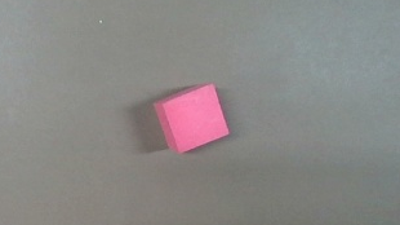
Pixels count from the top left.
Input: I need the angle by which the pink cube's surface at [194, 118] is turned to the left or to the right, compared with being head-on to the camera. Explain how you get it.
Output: Normal (right, down, forward): [0.23, 0.03, -0.97]
Result: Right by 13°.
